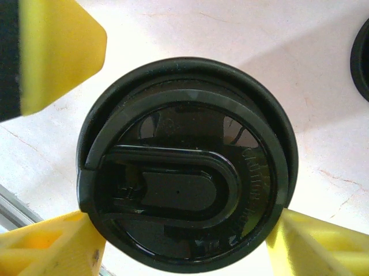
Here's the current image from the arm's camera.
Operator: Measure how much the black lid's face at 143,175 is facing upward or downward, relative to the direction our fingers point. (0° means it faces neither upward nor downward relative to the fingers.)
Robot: 12° upward
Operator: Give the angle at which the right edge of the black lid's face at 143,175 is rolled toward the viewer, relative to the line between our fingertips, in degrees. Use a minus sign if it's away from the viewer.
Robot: 1
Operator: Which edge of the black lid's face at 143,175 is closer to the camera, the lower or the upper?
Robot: the upper edge
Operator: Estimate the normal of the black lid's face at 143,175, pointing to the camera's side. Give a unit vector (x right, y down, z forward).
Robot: [-0.01, 0.25, -0.97]
